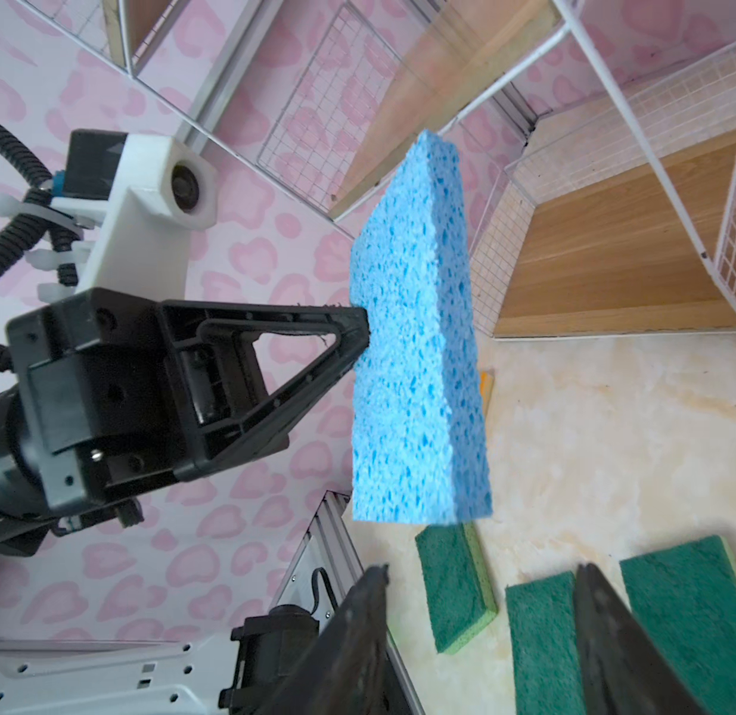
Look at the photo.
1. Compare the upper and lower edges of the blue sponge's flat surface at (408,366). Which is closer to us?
lower
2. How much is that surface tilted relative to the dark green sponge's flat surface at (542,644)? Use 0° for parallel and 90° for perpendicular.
19 degrees
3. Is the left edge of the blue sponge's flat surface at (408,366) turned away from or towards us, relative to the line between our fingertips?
away
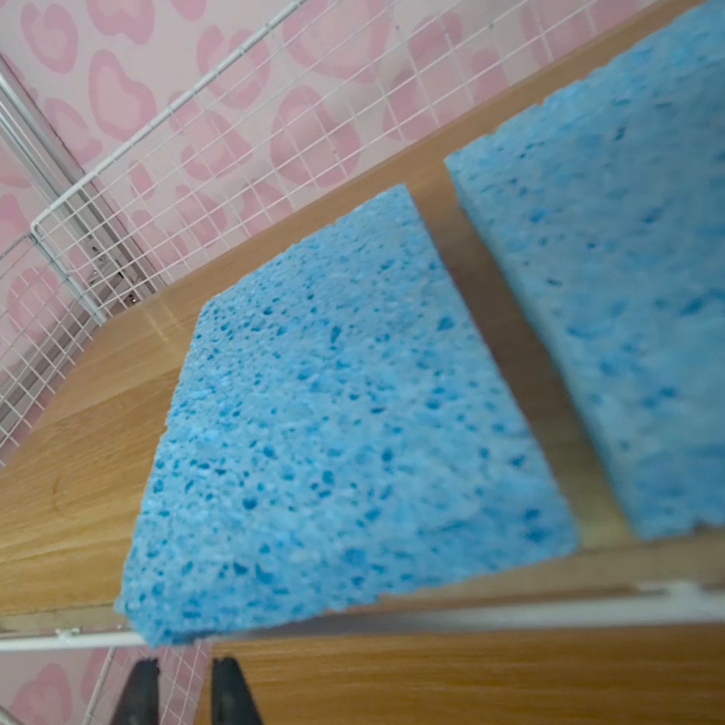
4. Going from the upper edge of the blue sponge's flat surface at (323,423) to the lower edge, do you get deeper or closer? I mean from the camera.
closer
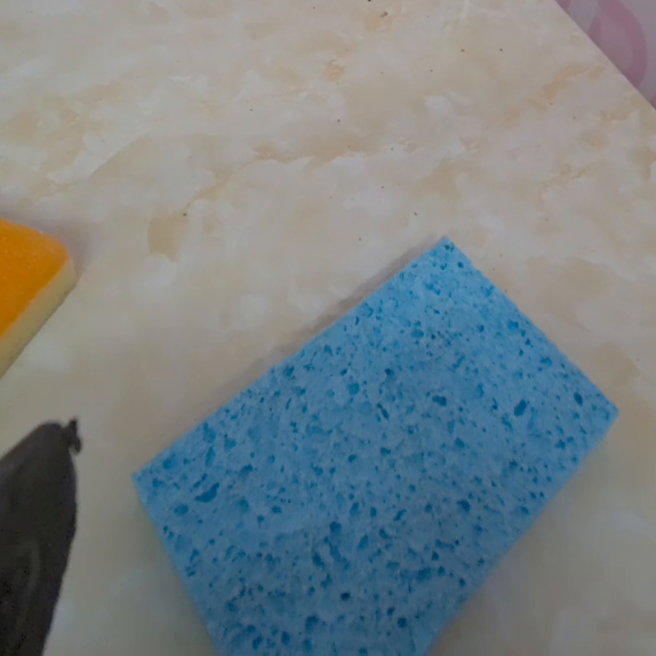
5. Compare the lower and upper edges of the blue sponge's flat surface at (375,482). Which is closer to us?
lower
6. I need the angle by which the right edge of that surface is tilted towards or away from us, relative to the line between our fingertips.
6 degrees away
